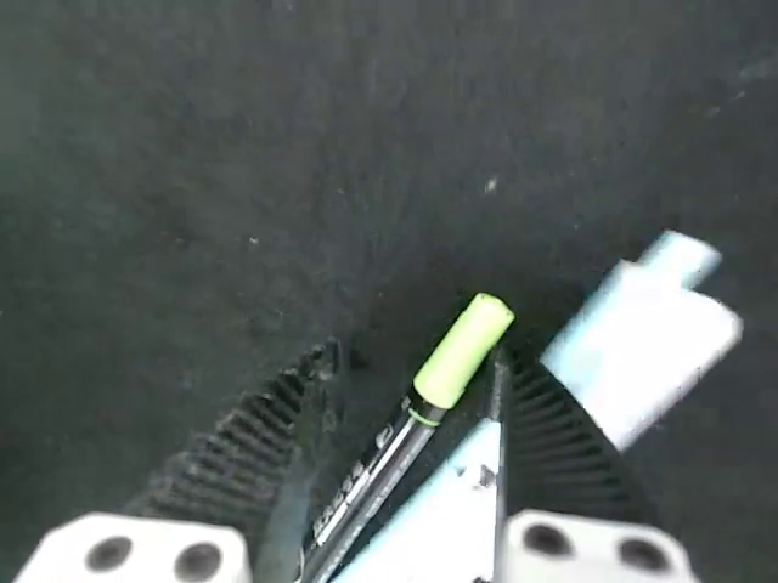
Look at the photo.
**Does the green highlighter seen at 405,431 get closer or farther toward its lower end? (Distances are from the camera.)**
Farther

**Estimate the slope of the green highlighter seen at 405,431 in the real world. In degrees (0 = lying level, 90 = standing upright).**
2°

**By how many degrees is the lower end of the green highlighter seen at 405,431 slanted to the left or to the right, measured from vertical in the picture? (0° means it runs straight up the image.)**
36° left

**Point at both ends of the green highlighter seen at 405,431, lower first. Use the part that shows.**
299,580 and 499,300

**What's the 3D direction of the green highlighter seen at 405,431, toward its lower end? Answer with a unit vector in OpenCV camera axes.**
x=-0.51, y=0.80, z=0.30

